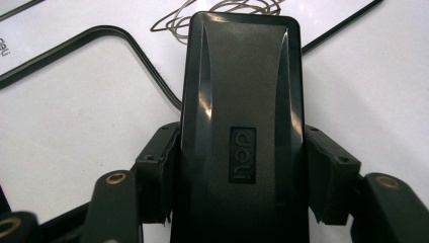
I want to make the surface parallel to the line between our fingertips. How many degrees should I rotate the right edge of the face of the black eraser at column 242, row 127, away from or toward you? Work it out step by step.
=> Normal (right, down, forward): x=-0.01, y=-0.25, z=-0.97
Line between the fingertips: x=1.00, y=0.01, z=0.01
Result: Turn it away from me by 1 degree.
